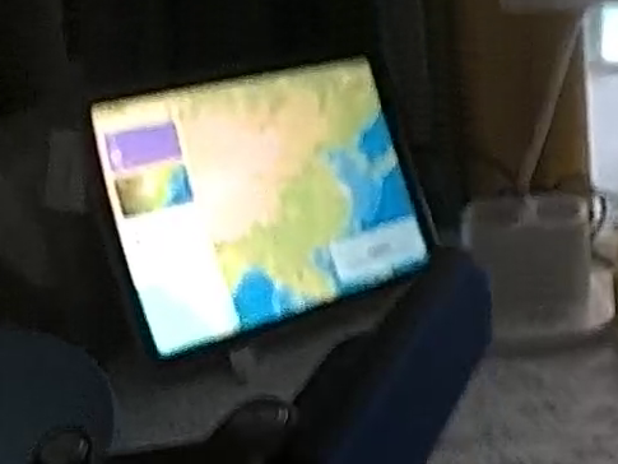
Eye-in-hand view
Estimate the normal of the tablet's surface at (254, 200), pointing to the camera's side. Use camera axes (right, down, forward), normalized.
(0.35, -0.13, -0.93)
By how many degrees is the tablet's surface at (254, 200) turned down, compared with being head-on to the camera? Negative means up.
-9
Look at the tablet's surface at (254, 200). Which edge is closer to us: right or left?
Left
